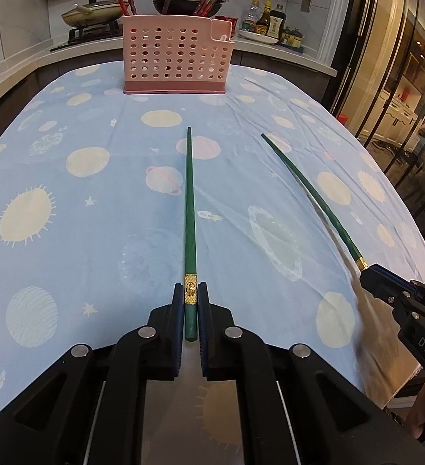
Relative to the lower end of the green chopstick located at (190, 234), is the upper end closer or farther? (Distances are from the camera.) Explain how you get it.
Ends: upper (189, 127); lower (191, 341)
Axis, lower to upper (right, down, forward): (-0.07, -0.79, 0.61)
Result: farther
